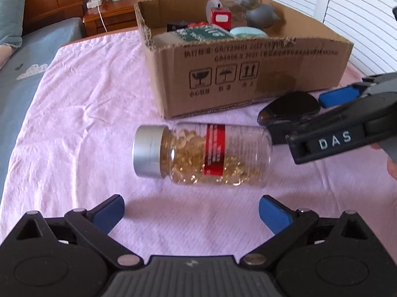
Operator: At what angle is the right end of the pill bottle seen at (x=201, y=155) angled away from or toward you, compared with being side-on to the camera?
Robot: 0 degrees
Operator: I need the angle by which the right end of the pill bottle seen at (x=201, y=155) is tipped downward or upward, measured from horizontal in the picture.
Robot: 2 degrees down
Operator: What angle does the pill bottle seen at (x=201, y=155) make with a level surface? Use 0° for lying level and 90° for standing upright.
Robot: 1 degree
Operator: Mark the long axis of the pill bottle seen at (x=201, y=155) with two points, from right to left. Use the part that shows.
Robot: (x=271, y=157) and (x=132, y=152)
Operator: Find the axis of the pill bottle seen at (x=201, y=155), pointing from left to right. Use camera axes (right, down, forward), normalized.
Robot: (1.00, 0.04, -0.02)
